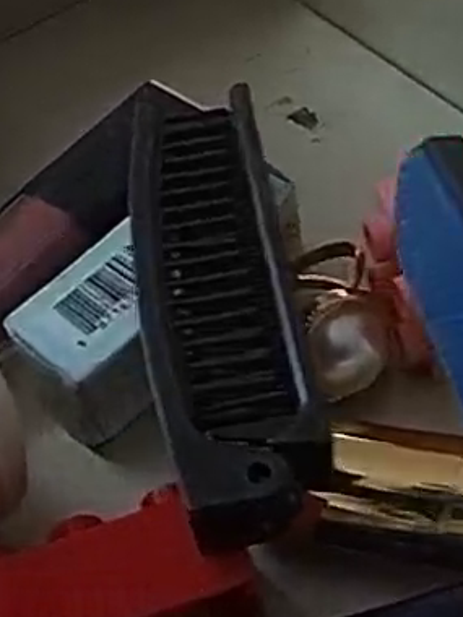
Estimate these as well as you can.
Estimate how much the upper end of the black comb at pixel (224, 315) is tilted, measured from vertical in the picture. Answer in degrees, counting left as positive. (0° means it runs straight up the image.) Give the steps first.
Ends: upper (177, 85); lower (267, 542)
Result: 11
